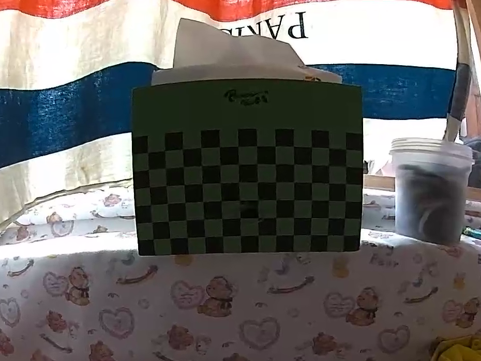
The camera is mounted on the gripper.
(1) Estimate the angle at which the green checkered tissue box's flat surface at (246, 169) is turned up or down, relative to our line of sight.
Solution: 0 degrees.
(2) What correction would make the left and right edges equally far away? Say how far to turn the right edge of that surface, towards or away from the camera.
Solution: Turn it towards the camera by 1 degree.
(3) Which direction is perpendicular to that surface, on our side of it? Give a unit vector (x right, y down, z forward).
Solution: [0.00, 0.03, -1.00]
